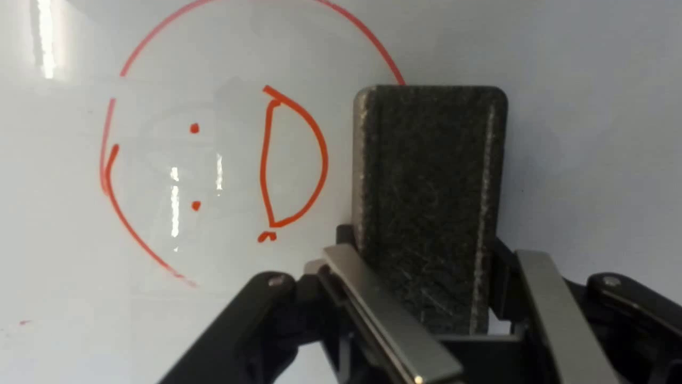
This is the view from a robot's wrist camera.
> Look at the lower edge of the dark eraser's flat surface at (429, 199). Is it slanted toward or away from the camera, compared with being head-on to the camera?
away
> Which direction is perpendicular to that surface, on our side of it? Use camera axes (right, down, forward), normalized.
(0.04, 0.19, -0.98)
